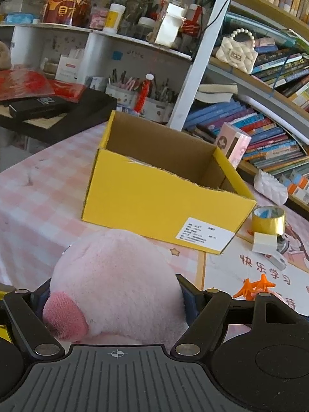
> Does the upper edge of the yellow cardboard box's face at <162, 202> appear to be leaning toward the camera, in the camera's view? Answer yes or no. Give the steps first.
Normal (right, down, forward): [0.11, 0.60, -0.79]
Result: yes
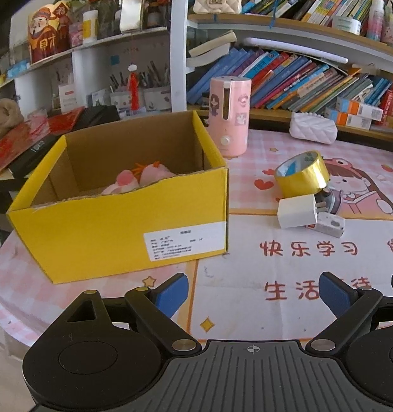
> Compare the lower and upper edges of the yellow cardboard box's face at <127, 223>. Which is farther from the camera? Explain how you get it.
Normal (right, down, forward): [0.18, 0.60, -0.78]
Result: the lower edge
